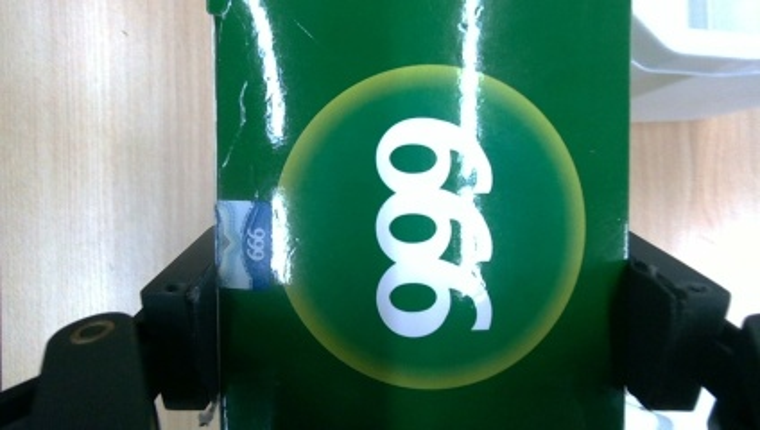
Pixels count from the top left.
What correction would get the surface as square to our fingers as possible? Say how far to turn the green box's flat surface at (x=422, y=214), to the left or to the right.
Turn it 1° to the right
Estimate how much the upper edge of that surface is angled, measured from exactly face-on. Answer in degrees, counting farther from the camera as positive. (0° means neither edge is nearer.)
-2
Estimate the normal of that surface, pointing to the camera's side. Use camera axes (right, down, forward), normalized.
[-0.01, 0.04, -1.00]
